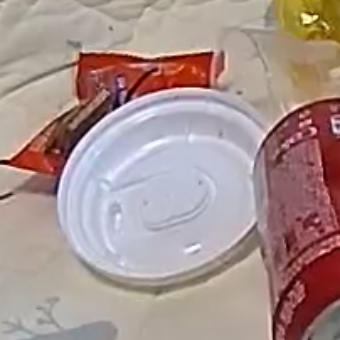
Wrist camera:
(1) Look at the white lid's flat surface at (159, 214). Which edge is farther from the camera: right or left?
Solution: Left
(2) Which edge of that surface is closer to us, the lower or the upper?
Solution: Lower
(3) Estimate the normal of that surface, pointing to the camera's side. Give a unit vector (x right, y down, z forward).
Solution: [-0.29, -0.66, -0.70]
